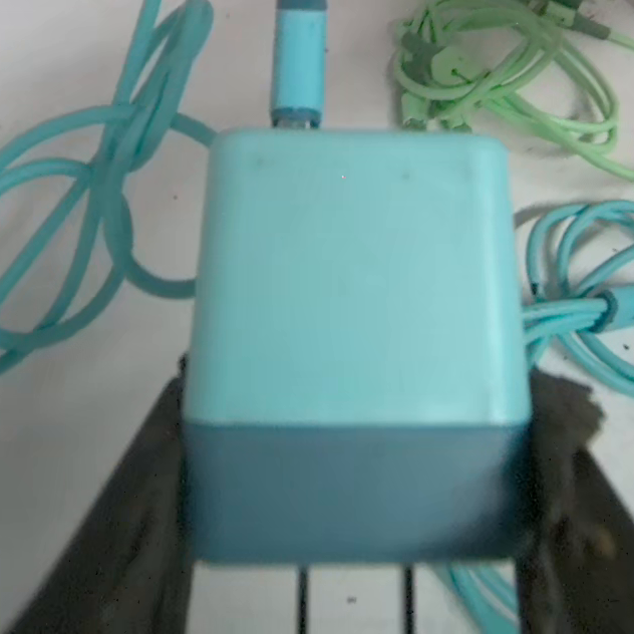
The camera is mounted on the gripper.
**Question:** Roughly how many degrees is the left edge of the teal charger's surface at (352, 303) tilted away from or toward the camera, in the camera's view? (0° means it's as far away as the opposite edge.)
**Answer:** 3 deg toward the camera

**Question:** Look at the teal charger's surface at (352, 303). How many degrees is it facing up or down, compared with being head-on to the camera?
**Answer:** 2 deg up

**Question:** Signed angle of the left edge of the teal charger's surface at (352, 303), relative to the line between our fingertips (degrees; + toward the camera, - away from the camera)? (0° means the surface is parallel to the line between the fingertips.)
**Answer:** 3

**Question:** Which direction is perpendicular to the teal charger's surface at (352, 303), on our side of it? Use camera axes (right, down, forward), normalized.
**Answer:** [0.01, -0.01, -1.00]

